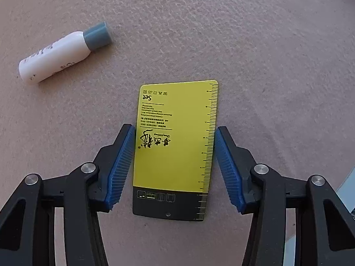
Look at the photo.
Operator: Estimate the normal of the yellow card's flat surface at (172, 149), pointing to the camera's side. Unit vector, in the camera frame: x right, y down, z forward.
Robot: x=-0.03, y=0.08, z=-1.00
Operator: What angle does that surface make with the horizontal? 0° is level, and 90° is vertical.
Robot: 5 degrees
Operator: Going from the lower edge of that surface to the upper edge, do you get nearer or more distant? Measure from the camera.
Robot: Nearer
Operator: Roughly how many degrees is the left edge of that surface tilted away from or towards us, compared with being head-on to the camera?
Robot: Away from us by 3 degrees
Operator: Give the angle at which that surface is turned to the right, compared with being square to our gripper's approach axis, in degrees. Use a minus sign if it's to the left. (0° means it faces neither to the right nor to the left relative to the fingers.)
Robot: -4
